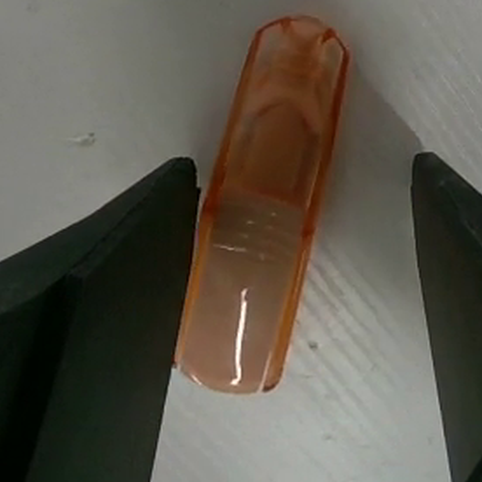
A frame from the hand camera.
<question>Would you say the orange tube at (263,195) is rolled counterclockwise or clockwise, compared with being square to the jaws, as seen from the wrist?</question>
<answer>CW</answer>
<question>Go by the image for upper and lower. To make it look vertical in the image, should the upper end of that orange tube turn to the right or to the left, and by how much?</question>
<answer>turn it left by 13°</answer>
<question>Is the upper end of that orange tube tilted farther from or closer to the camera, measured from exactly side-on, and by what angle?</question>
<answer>closer by 22°</answer>
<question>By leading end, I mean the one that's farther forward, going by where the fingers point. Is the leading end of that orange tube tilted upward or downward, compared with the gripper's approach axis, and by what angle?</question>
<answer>up by 50°</answer>
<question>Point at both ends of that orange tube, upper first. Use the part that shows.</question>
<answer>(303,16) and (220,390)</answer>
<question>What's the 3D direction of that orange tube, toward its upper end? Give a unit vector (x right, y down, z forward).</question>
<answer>x=0.19, y=-0.89, z=-0.41</answer>
